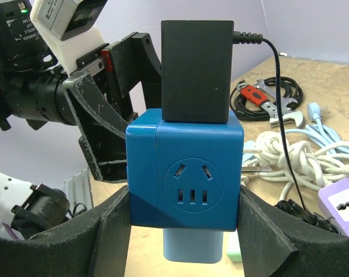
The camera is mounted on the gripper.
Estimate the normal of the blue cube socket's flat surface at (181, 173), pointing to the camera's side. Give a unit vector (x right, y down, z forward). [-0.06, 0.17, -0.98]
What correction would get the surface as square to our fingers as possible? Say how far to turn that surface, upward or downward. Turn it downward by 36°
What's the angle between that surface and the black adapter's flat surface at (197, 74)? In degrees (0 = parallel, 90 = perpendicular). 1°
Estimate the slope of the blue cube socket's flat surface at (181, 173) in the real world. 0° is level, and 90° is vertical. 68°
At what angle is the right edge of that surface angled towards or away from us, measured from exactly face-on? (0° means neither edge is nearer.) Towards us by 2°
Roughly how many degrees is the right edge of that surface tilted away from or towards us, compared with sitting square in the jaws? Towards us by 1°
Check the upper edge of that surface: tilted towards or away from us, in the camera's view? Towards us
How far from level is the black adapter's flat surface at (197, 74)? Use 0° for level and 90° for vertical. 67°
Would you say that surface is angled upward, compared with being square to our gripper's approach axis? Yes
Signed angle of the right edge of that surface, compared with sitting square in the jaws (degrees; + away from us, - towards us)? -2
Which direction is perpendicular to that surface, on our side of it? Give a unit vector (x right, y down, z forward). [-0.08, 0.18, -0.98]
